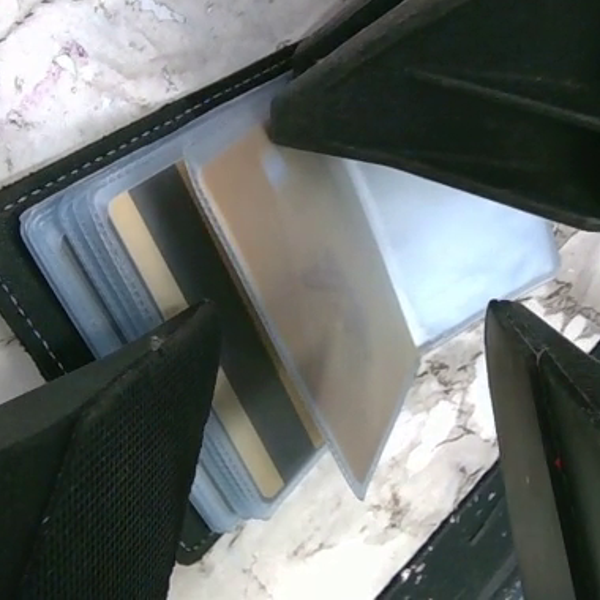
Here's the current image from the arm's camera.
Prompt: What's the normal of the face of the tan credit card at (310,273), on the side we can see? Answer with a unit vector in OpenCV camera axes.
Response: (0.75, -0.04, -0.66)

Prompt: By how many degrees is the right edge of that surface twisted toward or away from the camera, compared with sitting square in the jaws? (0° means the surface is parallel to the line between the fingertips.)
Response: away by 55 degrees

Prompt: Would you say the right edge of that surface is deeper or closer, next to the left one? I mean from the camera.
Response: deeper

